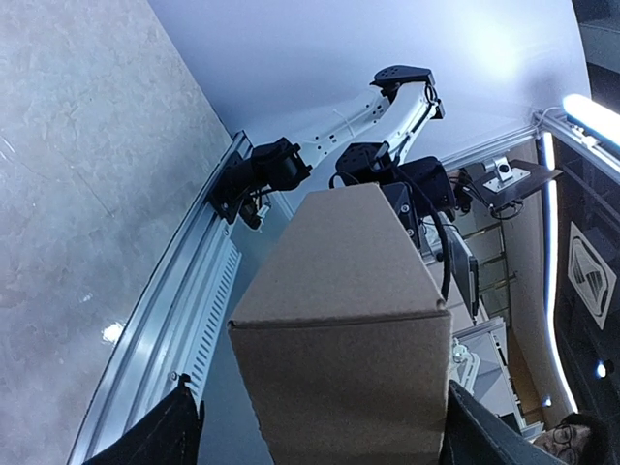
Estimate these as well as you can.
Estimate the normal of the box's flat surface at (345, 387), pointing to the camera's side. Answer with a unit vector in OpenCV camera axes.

(-0.08, 0.29, -0.95)

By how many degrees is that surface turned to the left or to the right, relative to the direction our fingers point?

Left by 4 degrees.

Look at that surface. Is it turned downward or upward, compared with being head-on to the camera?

Down.

